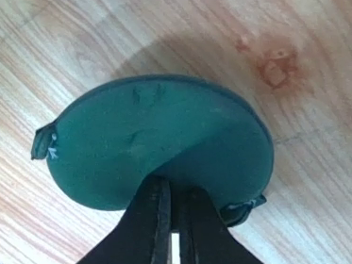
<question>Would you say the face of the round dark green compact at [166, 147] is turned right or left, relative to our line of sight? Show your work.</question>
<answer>Normal (right, down, forward): [-0.13, 0.52, -0.84]
Result: Left.</answer>
